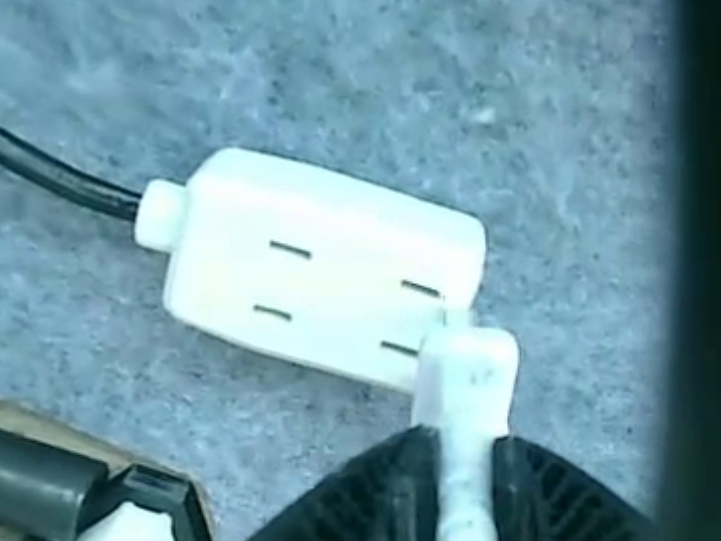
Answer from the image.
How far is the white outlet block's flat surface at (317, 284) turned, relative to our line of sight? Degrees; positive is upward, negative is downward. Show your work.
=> Normal (right, down, forward): [-0.19, 0.35, -0.92]
Result: -22
